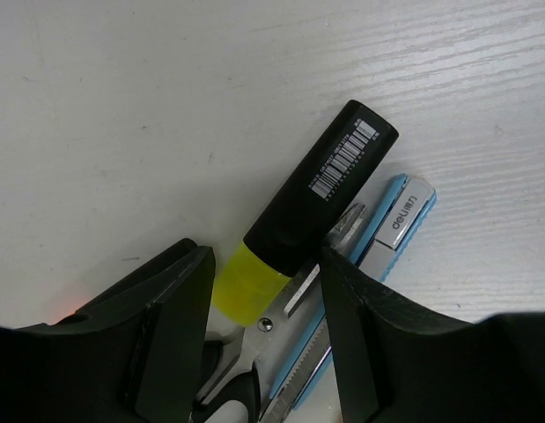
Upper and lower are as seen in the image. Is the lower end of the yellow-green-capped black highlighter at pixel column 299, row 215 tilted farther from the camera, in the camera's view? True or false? True.
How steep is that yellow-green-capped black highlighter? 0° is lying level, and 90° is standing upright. 2°.
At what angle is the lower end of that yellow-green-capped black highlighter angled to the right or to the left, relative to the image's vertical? To the left by 36°.
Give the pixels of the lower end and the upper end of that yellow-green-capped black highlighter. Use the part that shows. column 226, row 315 and column 375, row 112
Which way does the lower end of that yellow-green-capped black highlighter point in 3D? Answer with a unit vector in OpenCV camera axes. [-0.57, 0.79, 0.22]
